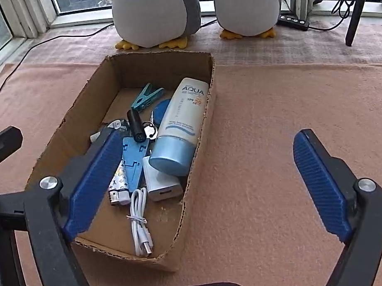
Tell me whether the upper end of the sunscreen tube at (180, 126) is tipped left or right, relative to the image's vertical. right
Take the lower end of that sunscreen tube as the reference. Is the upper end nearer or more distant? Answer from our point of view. more distant
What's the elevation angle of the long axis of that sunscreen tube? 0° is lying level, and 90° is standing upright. 6°
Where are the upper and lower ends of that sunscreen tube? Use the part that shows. (195, 79) and (166, 173)
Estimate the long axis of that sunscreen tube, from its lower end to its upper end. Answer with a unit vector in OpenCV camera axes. [0.19, -0.76, 0.62]
